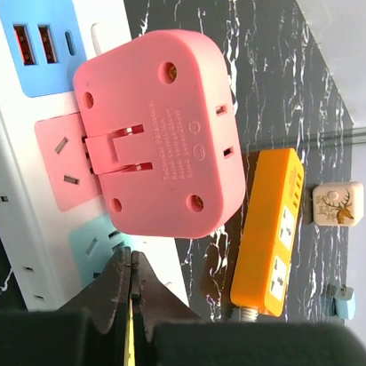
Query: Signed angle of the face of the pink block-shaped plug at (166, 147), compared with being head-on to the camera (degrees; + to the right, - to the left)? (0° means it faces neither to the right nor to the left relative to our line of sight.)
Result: -33
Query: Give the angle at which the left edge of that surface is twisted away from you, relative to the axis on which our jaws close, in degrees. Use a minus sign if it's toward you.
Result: 36
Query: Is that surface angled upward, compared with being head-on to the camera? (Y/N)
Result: N
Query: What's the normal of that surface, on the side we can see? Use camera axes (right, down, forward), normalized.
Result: [-0.49, 0.28, -0.82]
